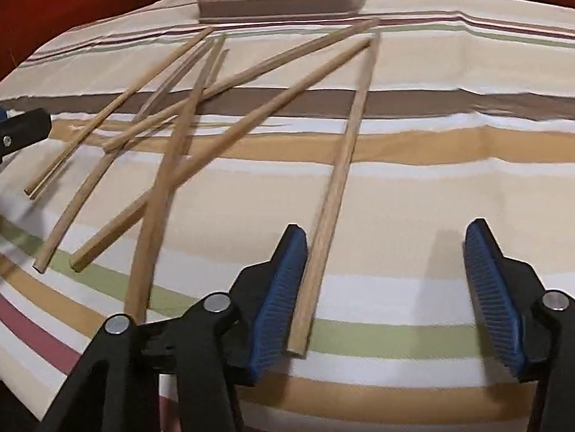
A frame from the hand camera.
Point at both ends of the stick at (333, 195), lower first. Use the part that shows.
(294, 355) and (378, 34)
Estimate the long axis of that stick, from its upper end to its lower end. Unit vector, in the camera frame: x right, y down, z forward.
(-0.28, 0.76, -0.58)
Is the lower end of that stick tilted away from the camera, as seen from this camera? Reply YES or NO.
NO
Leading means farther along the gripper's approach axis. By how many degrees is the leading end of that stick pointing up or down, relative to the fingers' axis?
Up by 24°
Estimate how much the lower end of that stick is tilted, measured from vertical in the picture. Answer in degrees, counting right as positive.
-15
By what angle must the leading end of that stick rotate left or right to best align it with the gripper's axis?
Turn it left by 6°
